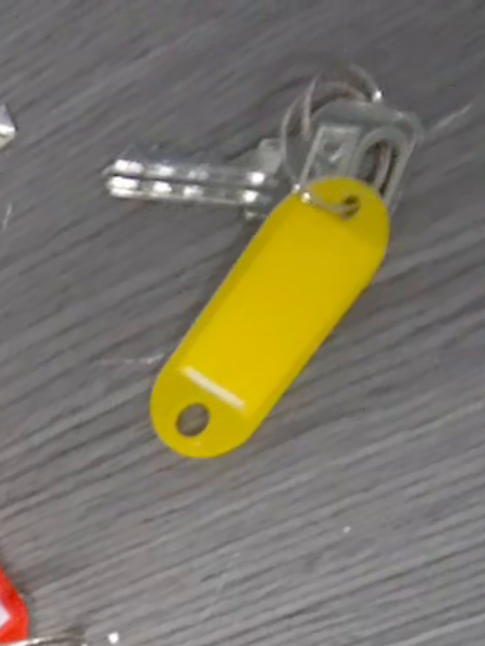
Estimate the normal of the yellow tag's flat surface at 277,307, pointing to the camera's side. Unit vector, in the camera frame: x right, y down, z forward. [0.07, -0.22, -0.97]
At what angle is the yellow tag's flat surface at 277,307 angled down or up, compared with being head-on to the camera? 13 deg up
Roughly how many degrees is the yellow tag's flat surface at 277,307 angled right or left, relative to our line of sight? 6 deg right
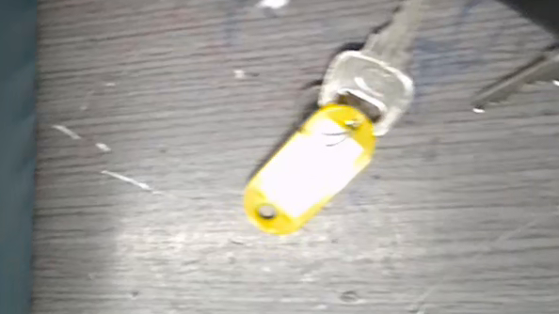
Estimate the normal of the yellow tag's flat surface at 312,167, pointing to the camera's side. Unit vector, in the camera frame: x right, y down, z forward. [-0.07, 0.37, -0.92]
